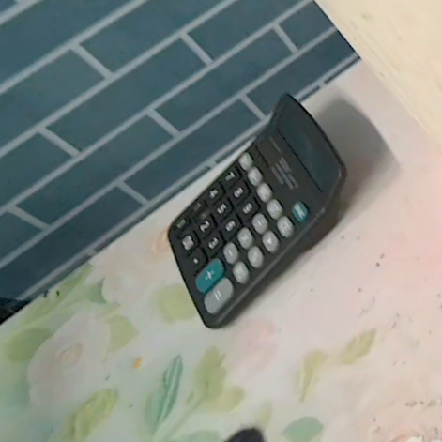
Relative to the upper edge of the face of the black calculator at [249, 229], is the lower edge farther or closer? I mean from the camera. closer
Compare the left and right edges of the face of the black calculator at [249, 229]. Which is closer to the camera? right
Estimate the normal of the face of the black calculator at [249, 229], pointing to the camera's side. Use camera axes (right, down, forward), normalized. (-0.68, -0.41, -0.61)
